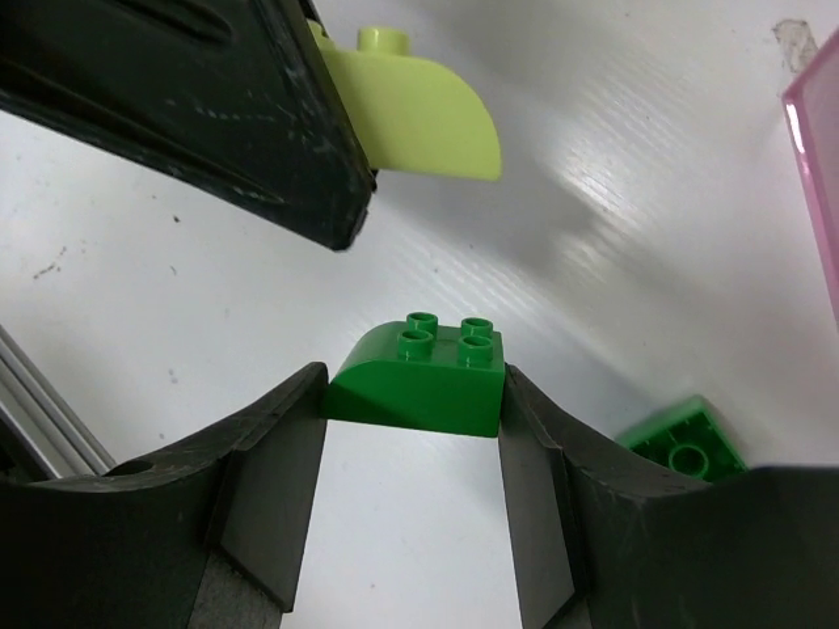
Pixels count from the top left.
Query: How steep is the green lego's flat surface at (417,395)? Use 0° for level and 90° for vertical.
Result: 18 deg
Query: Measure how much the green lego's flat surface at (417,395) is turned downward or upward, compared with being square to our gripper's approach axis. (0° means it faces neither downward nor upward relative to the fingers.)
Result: upward by 34 deg
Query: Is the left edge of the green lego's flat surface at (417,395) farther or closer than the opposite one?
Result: farther
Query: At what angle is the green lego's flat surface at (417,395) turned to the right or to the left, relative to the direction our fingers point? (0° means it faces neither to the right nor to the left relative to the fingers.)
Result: to the left by 8 deg
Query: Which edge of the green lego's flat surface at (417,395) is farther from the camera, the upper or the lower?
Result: the lower edge
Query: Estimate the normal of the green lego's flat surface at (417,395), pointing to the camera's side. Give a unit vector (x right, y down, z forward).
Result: [-0.14, 0.28, -0.95]
